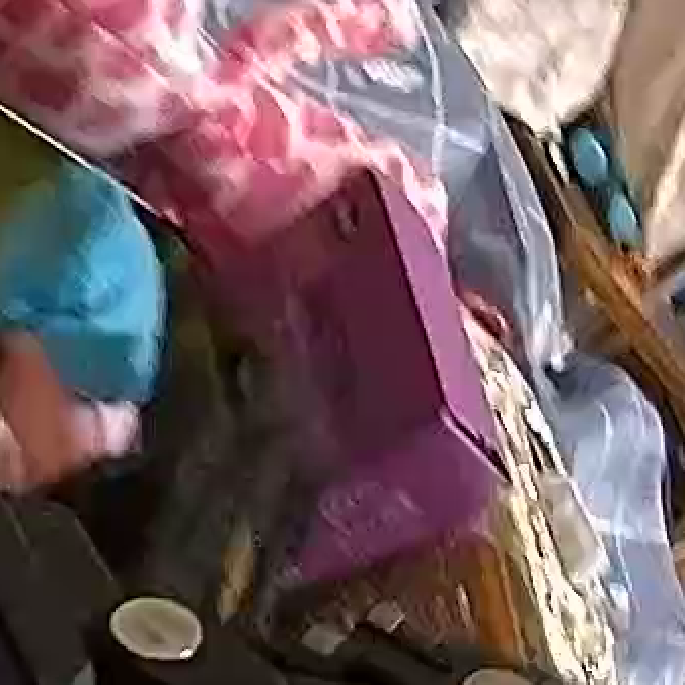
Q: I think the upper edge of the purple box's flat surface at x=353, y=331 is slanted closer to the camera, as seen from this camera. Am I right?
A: No.
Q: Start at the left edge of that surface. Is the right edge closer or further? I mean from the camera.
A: Closer.
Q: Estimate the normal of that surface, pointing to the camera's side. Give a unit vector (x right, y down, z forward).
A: x=-0.47, y=-0.45, z=-0.76
